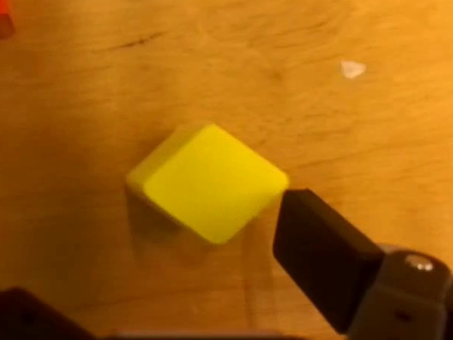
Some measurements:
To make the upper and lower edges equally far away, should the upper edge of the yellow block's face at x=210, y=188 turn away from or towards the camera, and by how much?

Turn it 1 deg towards the camera

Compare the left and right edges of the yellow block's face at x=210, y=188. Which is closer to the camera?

The left edge

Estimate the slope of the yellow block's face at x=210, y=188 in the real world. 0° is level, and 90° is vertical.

1 deg

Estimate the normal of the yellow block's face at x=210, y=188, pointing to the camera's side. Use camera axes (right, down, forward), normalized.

x=0.28, y=-0.04, z=-0.96

